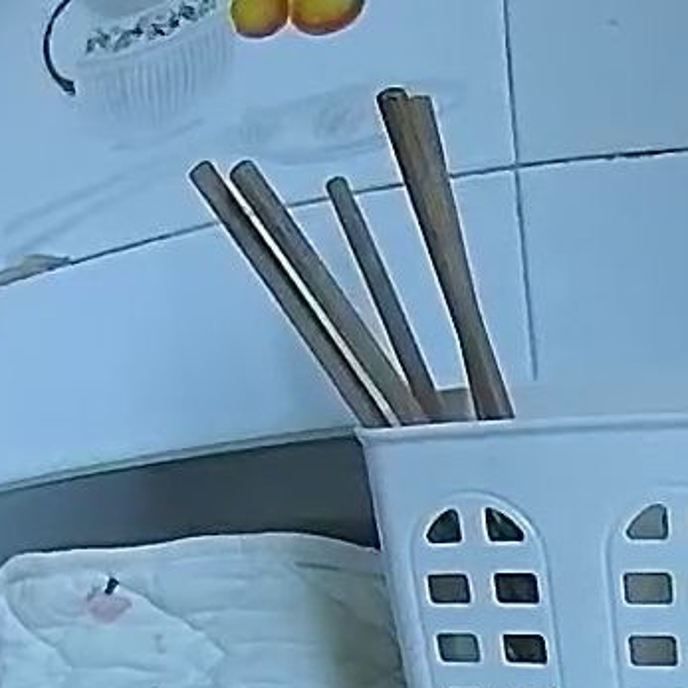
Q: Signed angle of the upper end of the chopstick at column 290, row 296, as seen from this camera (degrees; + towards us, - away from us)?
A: 13
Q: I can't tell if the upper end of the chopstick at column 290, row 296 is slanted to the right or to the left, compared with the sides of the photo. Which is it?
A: Left.
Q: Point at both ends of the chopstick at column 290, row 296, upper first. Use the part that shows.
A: column 199, row 163 and column 381, row 430
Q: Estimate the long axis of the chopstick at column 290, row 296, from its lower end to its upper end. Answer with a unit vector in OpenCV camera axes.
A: (-0.54, -0.80, -0.27)
